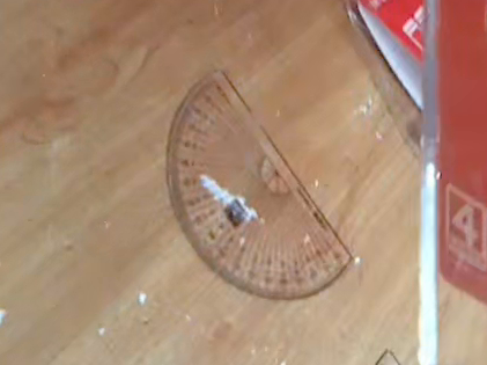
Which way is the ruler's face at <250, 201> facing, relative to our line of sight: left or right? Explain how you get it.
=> Normal (right, down, forward): x=0.48, y=-0.31, z=-0.82
Result: Right.
